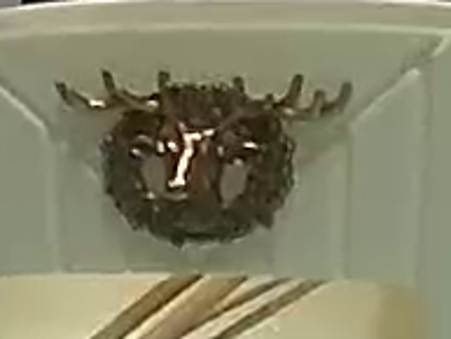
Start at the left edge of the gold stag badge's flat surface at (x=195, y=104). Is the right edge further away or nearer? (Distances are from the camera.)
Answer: Nearer
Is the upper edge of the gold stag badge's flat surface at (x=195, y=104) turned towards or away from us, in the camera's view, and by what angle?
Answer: Towards us by 6 deg
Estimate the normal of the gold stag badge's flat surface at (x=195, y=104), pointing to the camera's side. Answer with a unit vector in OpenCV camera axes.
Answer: [-0.24, 0.15, -0.96]
